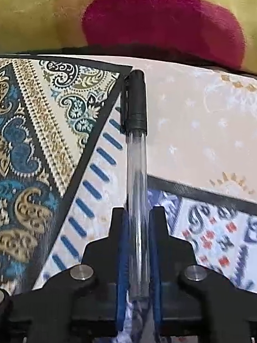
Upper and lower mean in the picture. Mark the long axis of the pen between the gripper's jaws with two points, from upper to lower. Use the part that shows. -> (134, 70) and (140, 300)
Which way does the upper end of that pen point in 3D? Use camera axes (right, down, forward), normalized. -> x=-0.01, y=-0.88, z=0.48
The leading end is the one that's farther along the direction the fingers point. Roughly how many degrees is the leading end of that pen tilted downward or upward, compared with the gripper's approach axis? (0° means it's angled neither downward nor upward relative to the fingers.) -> 41° up.
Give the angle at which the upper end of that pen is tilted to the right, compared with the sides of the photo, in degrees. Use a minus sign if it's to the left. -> -2
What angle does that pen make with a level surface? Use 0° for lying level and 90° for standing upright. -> 1°.
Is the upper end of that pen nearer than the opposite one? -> No.
